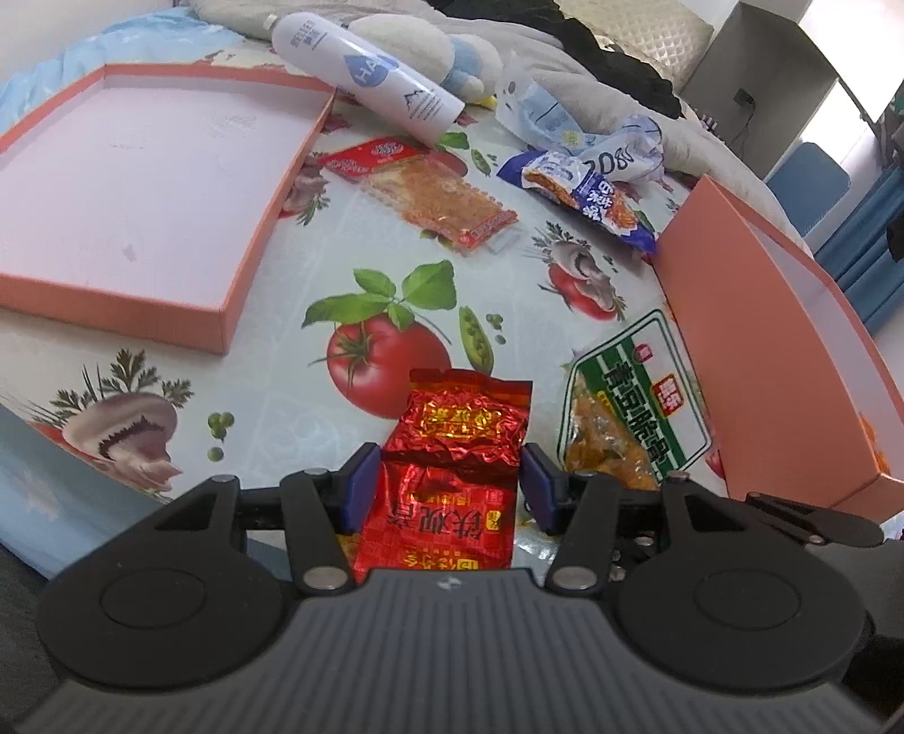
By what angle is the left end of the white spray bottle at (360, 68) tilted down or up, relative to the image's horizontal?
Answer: up by 33 degrees
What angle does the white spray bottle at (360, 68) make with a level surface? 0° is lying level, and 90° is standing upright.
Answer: 17 degrees
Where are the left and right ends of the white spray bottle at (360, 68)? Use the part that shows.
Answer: (270, 15) and (447, 129)
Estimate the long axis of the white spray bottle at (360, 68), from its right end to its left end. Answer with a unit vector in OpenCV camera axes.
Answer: [-0.78, -0.52, -0.36]
